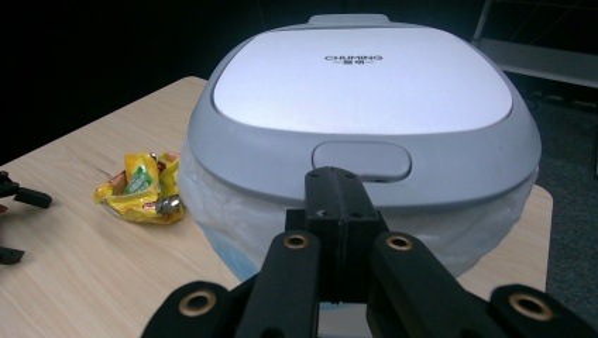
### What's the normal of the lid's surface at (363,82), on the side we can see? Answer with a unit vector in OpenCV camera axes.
x=-0.04, y=-0.71, z=-0.70

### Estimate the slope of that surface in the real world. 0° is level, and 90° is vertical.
3 deg

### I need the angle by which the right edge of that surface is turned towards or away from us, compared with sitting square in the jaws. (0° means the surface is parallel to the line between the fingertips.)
3 deg towards us

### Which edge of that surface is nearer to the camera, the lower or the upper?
the lower edge

